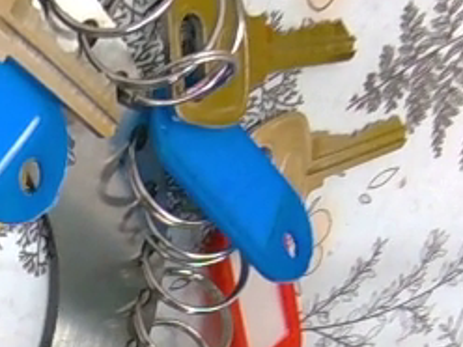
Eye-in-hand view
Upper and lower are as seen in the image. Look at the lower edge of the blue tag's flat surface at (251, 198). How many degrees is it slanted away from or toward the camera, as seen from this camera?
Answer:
6° toward
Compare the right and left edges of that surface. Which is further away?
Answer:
right
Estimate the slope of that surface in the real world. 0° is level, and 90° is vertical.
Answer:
18°
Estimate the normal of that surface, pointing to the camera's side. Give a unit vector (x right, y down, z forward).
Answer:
x=0.77, y=-0.09, z=-0.63
